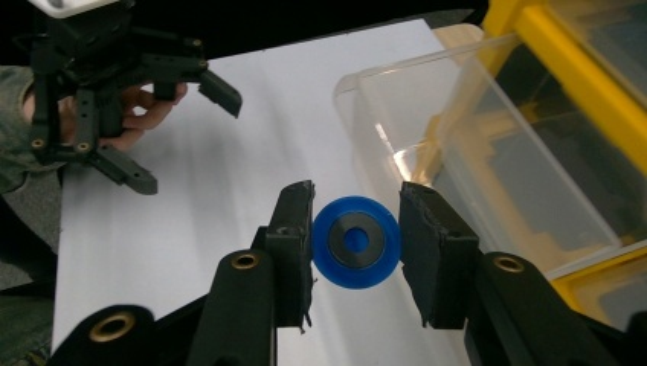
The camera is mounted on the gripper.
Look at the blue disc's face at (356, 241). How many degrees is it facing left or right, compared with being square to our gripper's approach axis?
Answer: left by 6 degrees
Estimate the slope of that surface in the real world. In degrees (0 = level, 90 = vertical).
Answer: 19 degrees
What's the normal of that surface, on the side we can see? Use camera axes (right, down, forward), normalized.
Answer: (-0.08, -0.19, -0.98)
